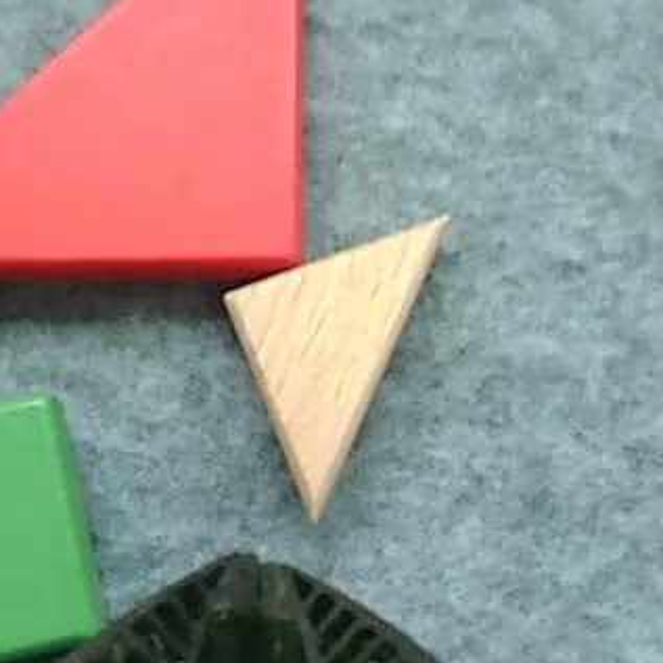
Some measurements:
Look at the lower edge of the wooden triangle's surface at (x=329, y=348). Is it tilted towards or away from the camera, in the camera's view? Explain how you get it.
Normal (right, down, forward): (0.01, -0.23, -0.97)
Result: Towards.
